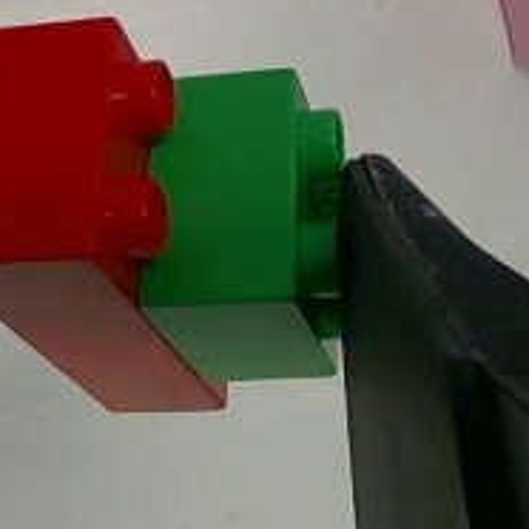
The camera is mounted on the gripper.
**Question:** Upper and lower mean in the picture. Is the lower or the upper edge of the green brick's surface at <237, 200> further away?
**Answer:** the upper edge

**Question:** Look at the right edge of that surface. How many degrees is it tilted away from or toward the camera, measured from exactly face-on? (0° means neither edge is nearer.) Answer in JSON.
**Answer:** {"direction": "toward", "degrees": 9}

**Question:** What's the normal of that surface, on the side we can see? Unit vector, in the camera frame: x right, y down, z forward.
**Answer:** x=-0.13, y=-0.32, z=-0.94

